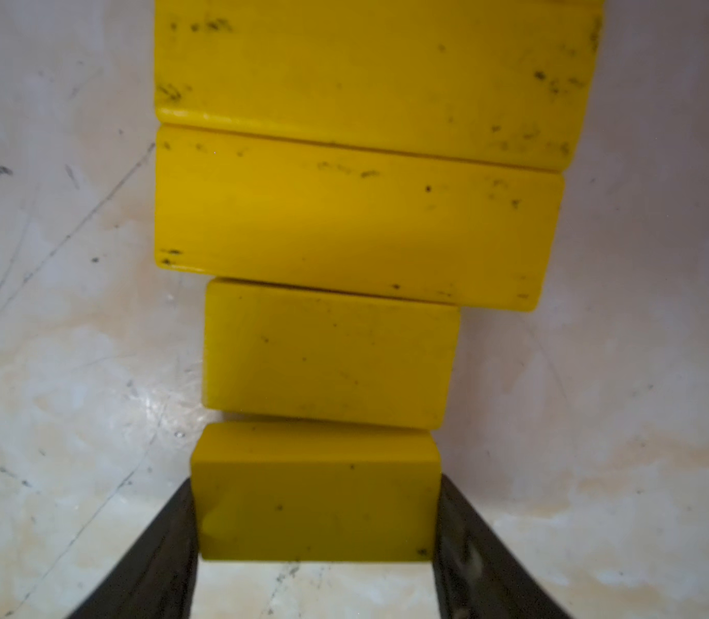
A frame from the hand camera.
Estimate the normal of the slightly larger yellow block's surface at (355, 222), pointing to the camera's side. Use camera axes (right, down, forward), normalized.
x=0.14, y=0.23, z=-0.96
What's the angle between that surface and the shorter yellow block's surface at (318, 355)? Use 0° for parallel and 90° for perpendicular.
0°
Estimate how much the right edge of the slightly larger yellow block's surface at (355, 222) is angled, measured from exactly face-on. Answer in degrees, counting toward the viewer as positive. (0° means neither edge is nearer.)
-8
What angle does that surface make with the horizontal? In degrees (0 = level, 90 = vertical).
2°
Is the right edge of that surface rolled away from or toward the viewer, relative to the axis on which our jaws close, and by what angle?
0°
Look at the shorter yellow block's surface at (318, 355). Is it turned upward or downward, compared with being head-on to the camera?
down
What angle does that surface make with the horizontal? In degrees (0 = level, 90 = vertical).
2°
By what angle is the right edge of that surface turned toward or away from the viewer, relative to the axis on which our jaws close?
0°
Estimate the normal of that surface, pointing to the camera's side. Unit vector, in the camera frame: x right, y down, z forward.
x=0.14, y=0.23, z=-0.96
